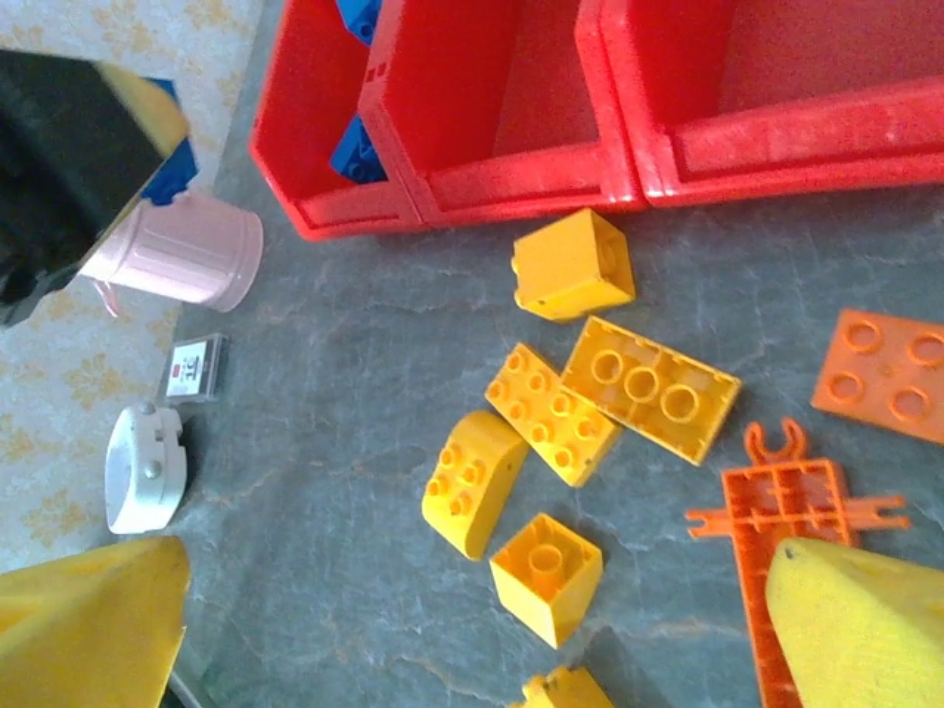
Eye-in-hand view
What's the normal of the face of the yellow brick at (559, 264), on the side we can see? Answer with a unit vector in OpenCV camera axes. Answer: (-0.66, -0.18, -0.73)
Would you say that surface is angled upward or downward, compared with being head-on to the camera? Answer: upward
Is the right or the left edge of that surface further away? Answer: the left edge
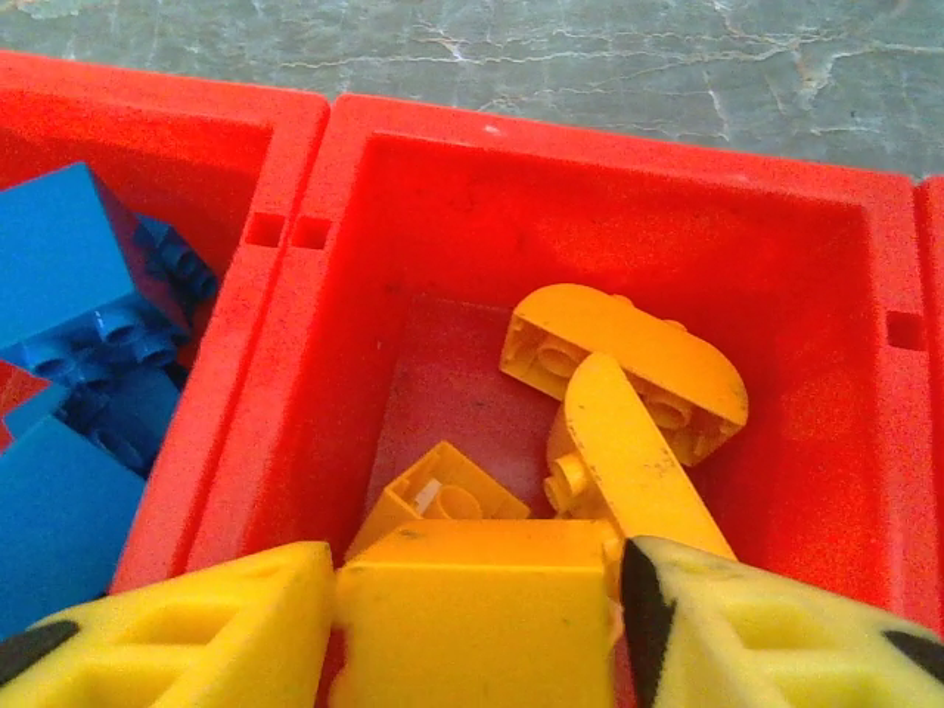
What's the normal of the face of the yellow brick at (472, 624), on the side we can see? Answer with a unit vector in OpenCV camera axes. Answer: (-0.10, -0.12, -0.99)
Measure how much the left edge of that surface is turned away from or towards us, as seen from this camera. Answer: 6 deg away from us
